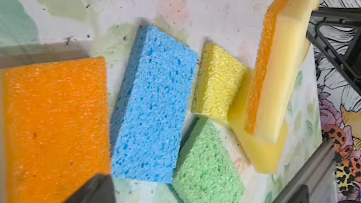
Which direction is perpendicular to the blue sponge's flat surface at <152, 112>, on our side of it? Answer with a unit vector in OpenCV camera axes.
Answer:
(0.75, 0.03, -0.66)
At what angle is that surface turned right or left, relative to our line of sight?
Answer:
right by 45 degrees
